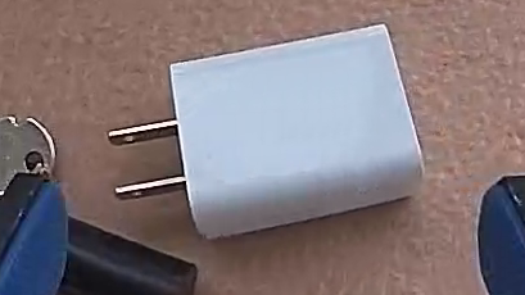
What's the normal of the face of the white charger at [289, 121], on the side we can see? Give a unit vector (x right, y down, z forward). x=-0.08, y=-0.29, z=-0.95
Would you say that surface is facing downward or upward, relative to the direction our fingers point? Upward.
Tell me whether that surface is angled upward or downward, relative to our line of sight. Upward.
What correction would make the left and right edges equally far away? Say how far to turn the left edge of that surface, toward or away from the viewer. Turn it 3 degrees toward the viewer.
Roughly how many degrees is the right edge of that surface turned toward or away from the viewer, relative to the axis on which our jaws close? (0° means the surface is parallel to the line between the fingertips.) 4 degrees toward the viewer.
